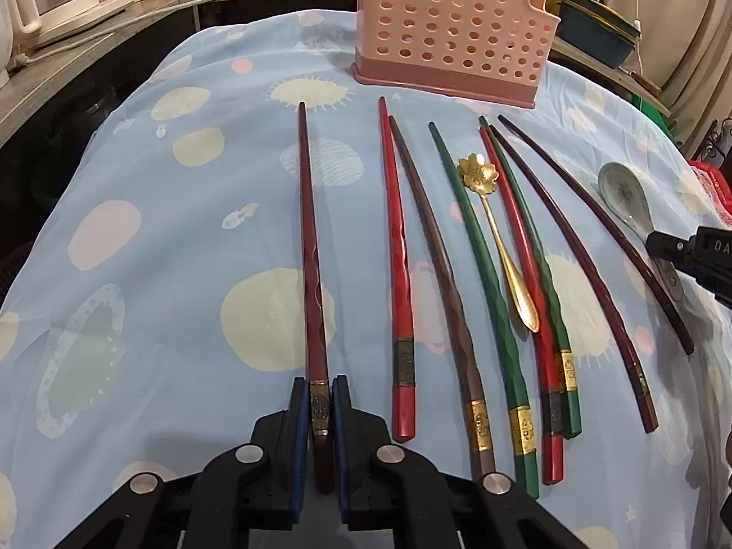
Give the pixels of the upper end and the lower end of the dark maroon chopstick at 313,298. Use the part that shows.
301,102 and 327,493
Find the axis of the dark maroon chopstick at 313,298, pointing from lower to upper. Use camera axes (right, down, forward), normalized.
x=-0.14, y=-0.82, z=0.56
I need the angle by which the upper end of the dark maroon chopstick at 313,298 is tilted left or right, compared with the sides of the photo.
Left by 4 degrees.
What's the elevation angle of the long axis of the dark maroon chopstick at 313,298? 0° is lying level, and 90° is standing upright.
0 degrees.
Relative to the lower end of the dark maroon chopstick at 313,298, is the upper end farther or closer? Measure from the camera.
Farther.
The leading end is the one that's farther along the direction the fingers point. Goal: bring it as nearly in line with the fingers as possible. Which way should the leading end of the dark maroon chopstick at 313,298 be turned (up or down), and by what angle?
Turn it down by 44 degrees.
